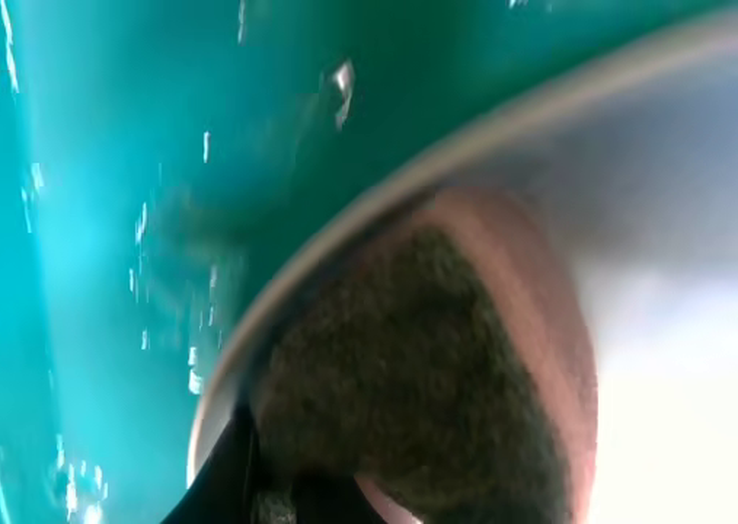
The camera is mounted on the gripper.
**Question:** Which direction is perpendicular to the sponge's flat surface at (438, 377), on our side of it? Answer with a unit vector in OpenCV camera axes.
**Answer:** (0.07, 0.13, -0.99)

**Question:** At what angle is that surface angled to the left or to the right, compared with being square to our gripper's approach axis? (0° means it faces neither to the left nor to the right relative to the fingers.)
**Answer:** Left by 8°.

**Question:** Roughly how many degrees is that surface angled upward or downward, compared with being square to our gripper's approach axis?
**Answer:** Up by 19°.

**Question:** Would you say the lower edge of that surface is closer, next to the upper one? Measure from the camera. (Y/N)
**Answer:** N

